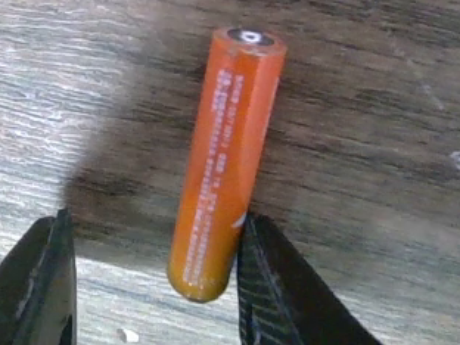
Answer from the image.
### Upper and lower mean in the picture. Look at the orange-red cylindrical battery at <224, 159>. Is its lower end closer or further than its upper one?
Further.

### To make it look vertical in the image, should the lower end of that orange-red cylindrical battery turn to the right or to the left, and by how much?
Turn it 12° right.

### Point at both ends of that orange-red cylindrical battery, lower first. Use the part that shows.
<193, 299> and <252, 29>

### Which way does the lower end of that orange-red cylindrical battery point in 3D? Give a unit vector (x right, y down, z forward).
[-0.20, 0.84, 0.50]

